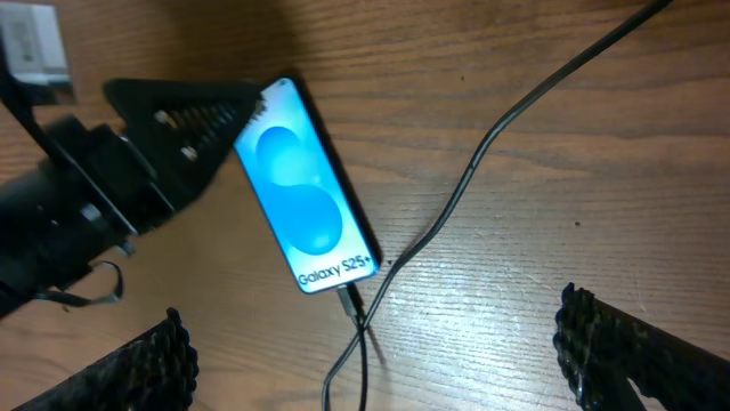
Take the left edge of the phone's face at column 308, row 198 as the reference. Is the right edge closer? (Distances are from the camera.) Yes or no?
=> yes
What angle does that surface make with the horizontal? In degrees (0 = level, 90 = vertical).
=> 5 degrees
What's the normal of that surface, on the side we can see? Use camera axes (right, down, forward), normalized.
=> [-0.28, 0.21, -0.94]
